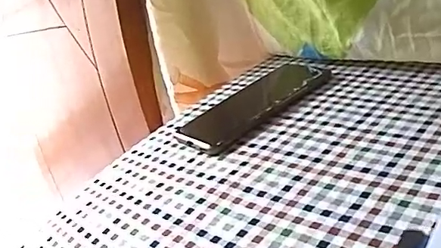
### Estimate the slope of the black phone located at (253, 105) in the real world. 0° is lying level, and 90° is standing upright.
2°

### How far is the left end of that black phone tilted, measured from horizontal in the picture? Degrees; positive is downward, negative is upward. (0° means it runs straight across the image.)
32

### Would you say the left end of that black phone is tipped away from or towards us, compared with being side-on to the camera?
towards

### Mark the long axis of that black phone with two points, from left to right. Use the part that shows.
(184, 151) and (326, 62)

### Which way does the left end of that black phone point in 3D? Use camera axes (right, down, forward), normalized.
(-0.80, 0.47, -0.37)

